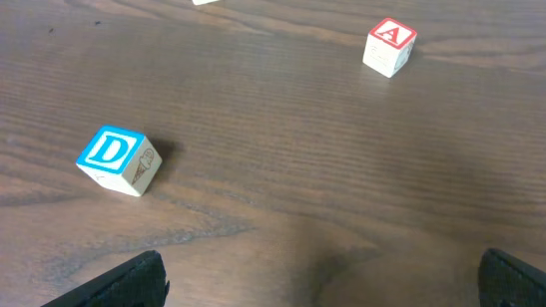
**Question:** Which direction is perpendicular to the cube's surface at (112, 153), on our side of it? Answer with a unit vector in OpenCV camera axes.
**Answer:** x=-0.07, y=-0.49, z=-0.87

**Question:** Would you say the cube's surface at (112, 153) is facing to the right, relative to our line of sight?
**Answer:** Nope.

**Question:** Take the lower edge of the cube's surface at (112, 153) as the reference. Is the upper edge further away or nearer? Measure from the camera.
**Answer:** Further away.

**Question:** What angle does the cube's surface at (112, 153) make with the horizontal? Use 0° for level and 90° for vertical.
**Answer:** 2 degrees.

